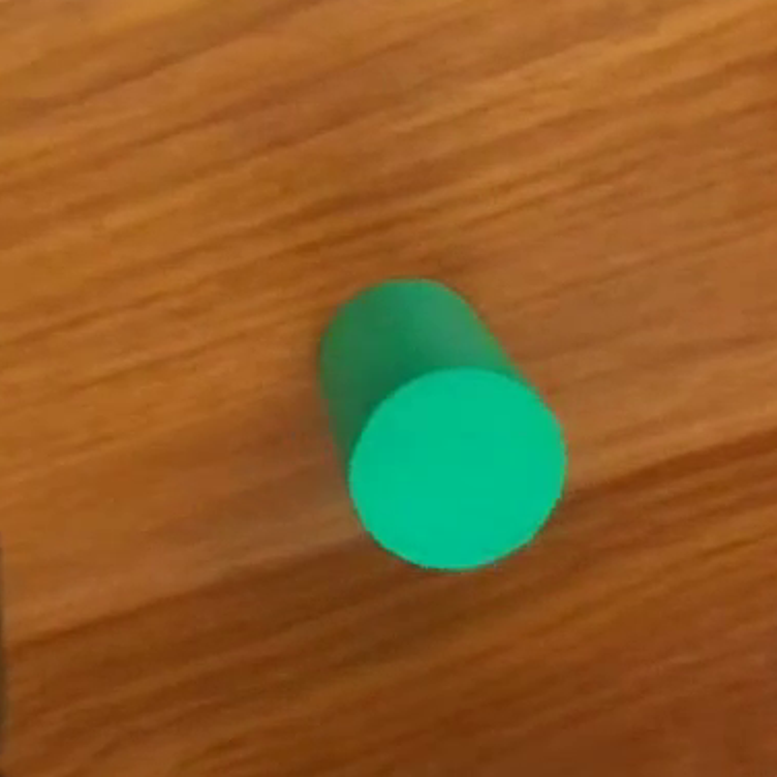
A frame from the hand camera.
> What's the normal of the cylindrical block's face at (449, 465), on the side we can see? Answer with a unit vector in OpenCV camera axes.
x=0.10, y=0.33, z=-0.94
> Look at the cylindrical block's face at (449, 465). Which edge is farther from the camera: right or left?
Right.
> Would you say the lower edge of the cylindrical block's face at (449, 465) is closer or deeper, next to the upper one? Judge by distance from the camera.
Deeper.
